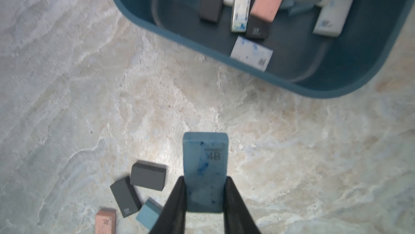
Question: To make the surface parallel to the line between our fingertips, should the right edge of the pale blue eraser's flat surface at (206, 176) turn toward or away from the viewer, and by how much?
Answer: Turn it 2° toward the viewer.

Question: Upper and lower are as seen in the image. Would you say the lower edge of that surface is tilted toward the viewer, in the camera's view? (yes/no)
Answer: No.

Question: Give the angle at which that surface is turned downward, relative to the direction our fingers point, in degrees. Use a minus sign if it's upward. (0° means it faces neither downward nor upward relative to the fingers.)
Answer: -15

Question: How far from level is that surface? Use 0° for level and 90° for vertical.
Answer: 12°.

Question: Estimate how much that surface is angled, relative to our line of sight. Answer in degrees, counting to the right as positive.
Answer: 1

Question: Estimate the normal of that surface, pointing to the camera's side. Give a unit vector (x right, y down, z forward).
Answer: [0.03, 0.31, -0.95]

